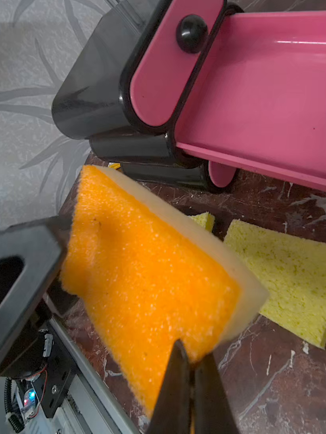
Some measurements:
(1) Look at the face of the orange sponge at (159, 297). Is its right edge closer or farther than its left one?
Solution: Closer.
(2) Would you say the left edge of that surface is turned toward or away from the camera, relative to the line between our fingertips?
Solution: Away from the camera.
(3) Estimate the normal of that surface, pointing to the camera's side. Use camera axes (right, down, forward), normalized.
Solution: x=-0.72, y=-0.07, z=-0.69
